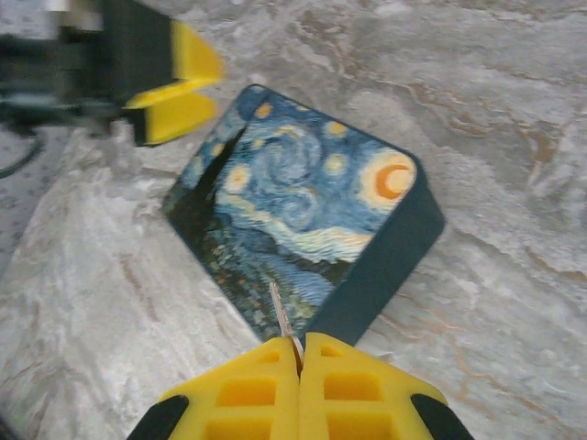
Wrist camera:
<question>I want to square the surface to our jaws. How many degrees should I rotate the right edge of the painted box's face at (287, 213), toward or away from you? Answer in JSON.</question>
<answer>{"turn": "away", "degrees": 30}</answer>
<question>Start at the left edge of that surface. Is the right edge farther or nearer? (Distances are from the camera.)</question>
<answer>nearer</answer>
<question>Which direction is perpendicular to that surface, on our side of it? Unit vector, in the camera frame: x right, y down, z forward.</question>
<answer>(-0.52, -0.34, -0.78)</answer>
